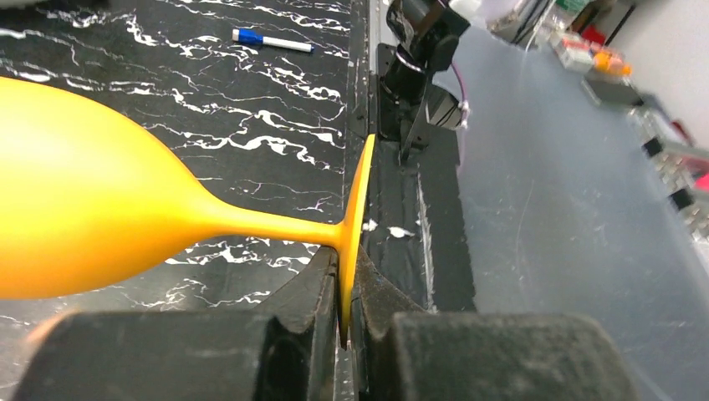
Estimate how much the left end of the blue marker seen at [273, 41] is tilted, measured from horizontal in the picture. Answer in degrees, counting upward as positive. 10
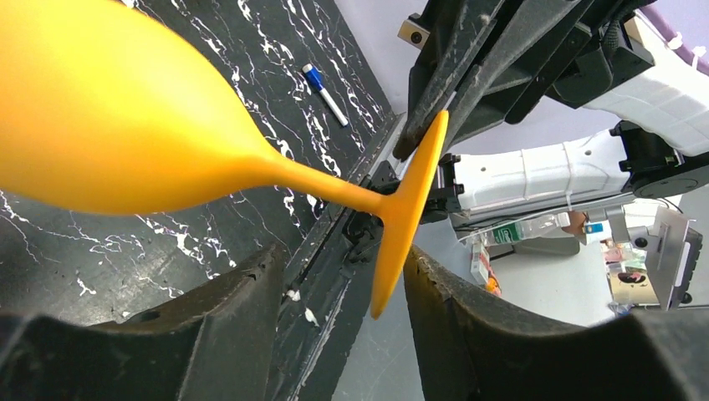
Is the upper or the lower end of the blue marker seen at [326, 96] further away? lower
